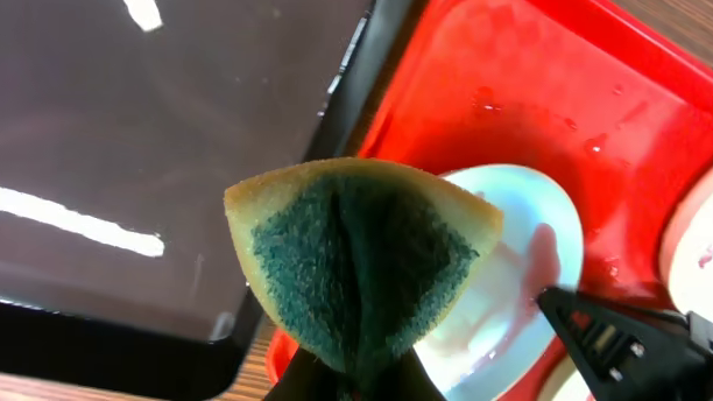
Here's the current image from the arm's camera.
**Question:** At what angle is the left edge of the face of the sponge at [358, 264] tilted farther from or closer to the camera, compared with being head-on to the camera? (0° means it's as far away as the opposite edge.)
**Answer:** 0 deg

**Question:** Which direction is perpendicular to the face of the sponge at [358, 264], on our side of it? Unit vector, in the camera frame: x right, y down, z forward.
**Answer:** (0.00, -0.24, -0.97)

